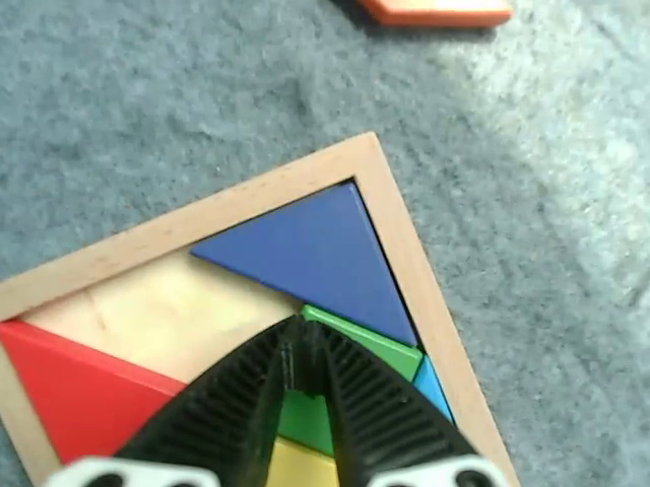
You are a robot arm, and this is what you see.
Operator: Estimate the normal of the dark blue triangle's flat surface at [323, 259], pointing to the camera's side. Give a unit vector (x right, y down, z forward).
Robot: x=0.01, y=0.04, z=-1.00
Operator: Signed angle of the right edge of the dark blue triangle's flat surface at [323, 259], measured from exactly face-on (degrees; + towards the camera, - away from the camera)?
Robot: -1
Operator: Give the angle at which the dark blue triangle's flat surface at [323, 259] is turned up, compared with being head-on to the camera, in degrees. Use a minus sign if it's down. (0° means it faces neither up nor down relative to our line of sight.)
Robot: -4
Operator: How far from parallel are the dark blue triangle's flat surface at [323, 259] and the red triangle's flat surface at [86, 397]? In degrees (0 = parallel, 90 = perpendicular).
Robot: 1°.
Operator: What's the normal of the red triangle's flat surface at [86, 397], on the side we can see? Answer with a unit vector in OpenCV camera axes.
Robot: x=0.01, y=0.06, z=-1.00
